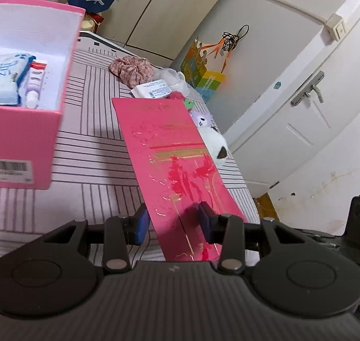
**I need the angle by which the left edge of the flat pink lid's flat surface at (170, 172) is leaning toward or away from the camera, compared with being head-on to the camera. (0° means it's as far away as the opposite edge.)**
25° toward

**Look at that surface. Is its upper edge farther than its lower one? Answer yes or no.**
yes

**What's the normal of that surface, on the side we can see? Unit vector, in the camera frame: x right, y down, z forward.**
(0.42, -0.44, -0.80)

